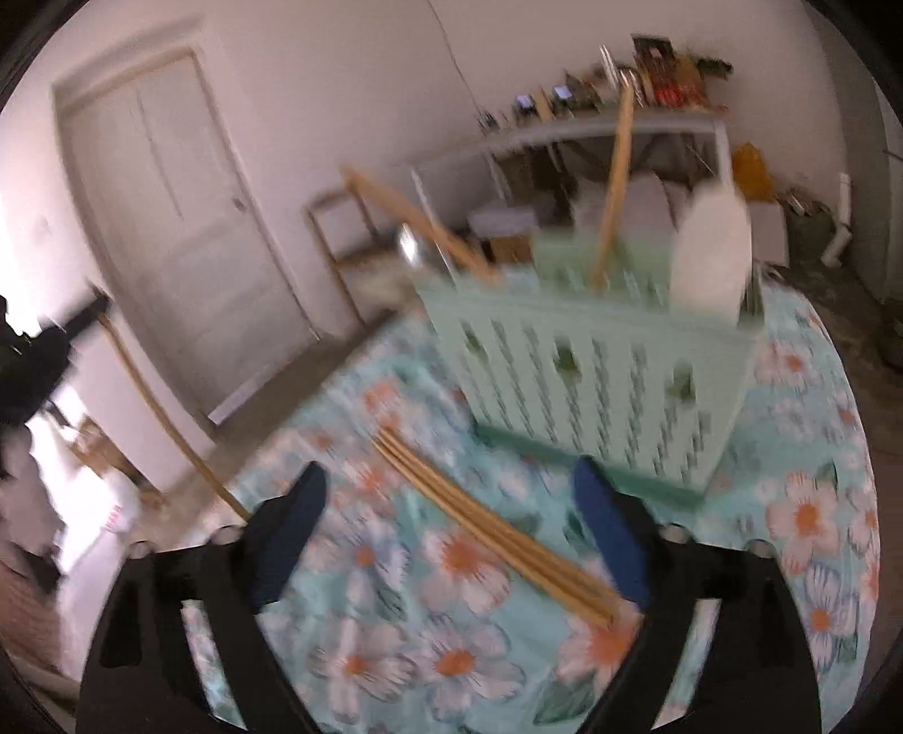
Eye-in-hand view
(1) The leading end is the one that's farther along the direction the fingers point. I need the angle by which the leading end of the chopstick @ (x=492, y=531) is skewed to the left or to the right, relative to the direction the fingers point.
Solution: left by 40 degrees
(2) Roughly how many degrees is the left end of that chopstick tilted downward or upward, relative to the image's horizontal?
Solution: up by 37 degrees
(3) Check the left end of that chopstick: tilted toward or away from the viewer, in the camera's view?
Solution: away
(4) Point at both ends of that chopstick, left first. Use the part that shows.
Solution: (x=376, y=435) and (x=614, y=616)
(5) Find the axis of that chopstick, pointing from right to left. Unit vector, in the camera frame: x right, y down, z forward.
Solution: [-0.65, -0.30, 0.70]
